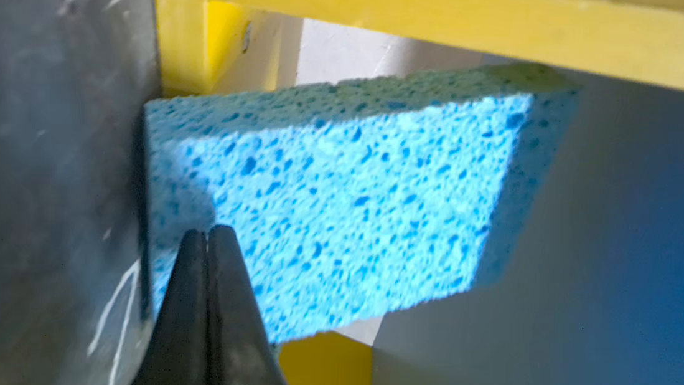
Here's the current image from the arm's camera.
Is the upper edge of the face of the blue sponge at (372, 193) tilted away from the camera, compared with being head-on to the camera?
No.
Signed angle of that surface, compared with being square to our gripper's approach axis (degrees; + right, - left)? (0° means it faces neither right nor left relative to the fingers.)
13
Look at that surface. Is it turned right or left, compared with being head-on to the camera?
Right.
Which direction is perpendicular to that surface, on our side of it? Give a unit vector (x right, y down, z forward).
x=0.47, y=0.62, z=-0.63
